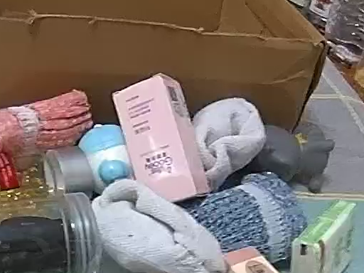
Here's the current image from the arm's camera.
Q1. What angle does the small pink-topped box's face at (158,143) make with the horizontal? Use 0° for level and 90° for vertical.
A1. 61°

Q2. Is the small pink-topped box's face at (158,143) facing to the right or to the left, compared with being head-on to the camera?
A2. left

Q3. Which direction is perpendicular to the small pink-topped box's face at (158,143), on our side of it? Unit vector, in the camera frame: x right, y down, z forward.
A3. [-0.37, -0.04, -0.93]

